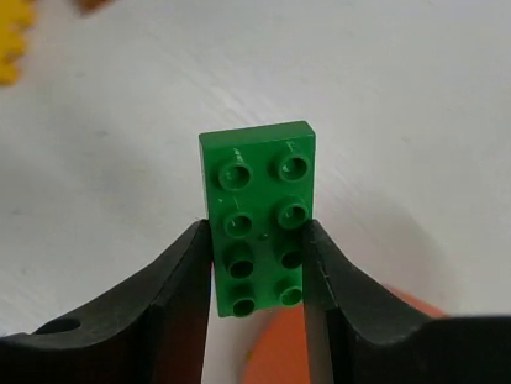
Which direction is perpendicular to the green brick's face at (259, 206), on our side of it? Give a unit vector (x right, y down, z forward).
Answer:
x=0.28, y=0.47, z=-0.84
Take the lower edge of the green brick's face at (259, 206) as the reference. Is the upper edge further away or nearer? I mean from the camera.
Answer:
nearer
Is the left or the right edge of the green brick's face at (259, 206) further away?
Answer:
right
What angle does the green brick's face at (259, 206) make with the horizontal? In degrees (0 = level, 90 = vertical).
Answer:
20°
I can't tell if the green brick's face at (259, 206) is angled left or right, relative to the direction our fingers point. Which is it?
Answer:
right
